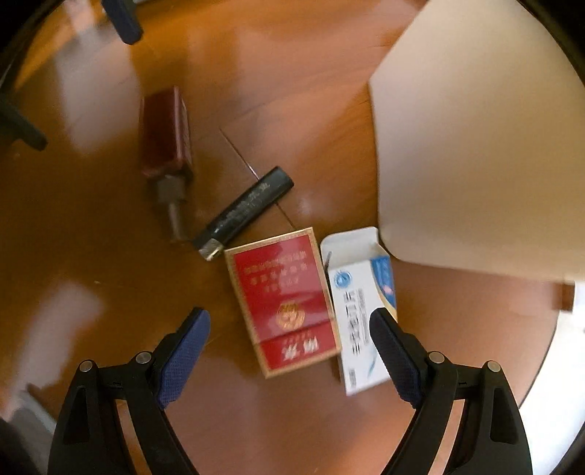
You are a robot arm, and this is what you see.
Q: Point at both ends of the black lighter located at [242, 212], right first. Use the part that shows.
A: [288, 175] and [198, 252]
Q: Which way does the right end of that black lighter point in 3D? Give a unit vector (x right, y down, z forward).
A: [0.74, -0.65, 0.17]
